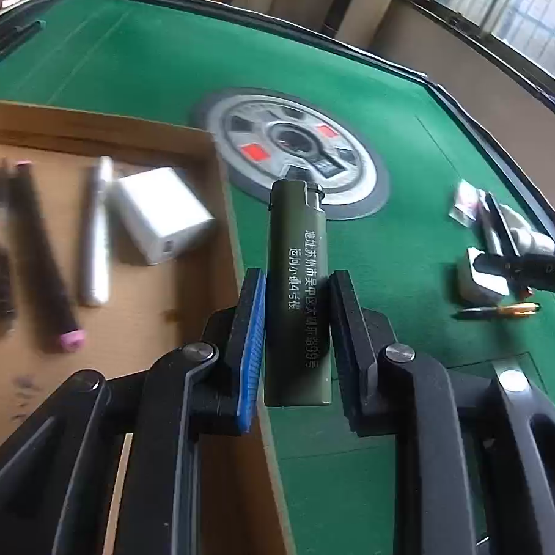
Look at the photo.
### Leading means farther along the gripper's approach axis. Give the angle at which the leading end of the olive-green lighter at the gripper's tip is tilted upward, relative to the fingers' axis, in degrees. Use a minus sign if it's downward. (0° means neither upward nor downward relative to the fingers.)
39

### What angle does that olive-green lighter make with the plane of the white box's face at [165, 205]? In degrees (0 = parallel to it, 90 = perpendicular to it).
14°.

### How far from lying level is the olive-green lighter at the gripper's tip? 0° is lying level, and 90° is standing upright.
16°.

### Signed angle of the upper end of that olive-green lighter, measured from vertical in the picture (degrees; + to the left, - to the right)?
1

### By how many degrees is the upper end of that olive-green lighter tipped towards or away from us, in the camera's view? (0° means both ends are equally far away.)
Away by 21°.

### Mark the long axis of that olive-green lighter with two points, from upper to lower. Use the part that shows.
[294, 179] and [298, 406]

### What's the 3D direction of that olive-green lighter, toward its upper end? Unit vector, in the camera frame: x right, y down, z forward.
(0.01, -0.93, 0.36)

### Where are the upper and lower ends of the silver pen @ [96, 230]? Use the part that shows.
[102, 155] and [96, 306]

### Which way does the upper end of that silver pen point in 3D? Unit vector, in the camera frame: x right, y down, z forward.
(-0.28, -0.83, 0.49)

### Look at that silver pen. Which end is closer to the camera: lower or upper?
Lower.

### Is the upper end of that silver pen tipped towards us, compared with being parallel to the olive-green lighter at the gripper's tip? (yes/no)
No.

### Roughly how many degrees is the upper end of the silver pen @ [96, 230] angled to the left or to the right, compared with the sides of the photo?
Right by 2°.

